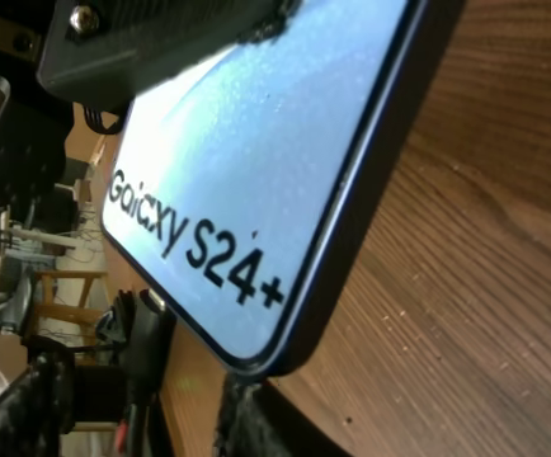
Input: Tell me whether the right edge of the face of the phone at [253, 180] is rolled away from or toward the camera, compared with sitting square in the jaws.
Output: Toward.
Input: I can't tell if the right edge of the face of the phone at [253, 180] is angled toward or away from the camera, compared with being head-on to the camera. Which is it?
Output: Toward.
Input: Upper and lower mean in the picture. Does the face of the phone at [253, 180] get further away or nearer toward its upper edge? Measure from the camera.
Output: Further away.
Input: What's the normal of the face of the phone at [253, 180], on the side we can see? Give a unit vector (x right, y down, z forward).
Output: (-0.67, -0.17, -0.72)
